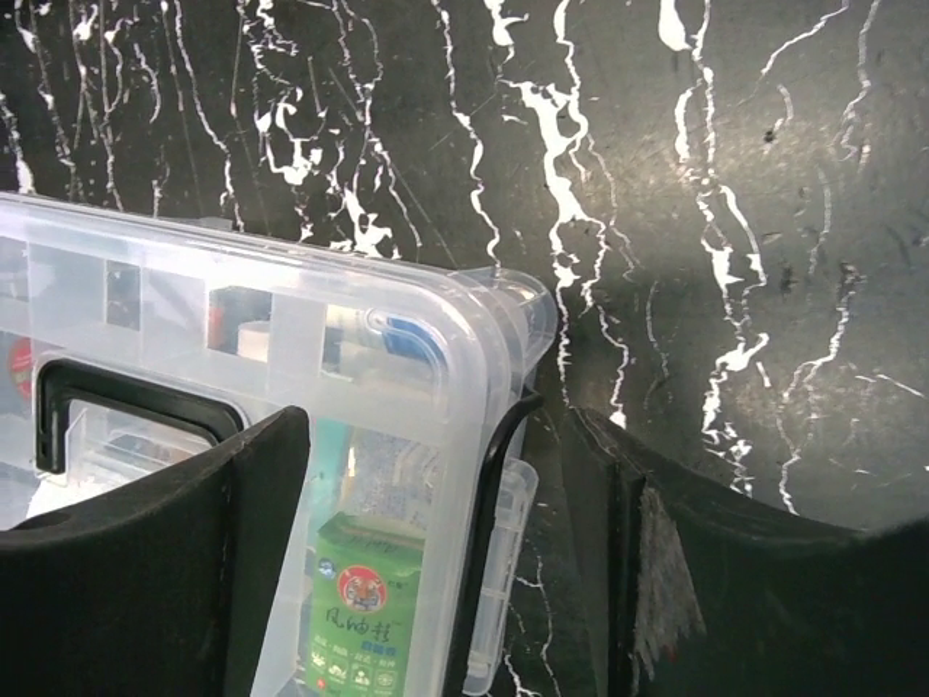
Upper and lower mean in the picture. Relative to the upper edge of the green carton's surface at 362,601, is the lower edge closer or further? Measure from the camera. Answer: further
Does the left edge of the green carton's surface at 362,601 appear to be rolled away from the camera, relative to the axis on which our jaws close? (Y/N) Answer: Y
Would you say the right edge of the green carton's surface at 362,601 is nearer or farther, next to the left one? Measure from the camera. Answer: nearer
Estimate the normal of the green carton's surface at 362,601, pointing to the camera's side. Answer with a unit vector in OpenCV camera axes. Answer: x=-0.27, y=0.17, z=-0.95
